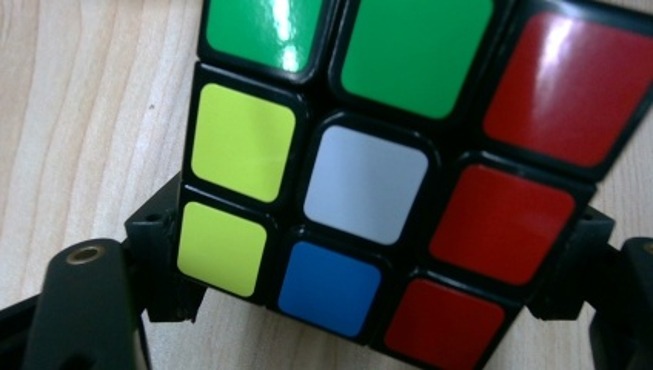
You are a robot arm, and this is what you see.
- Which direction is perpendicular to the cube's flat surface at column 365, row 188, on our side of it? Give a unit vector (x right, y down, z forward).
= x=-0.18, y=0.32, z=-0.93
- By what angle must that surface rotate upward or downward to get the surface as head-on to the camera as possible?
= turn it 20 degrees up
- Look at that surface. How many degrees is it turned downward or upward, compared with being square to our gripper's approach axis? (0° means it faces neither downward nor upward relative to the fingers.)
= 2 degrees down
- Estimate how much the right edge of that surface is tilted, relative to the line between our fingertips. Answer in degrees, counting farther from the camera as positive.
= -11
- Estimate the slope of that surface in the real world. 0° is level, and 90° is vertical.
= 35 degrees
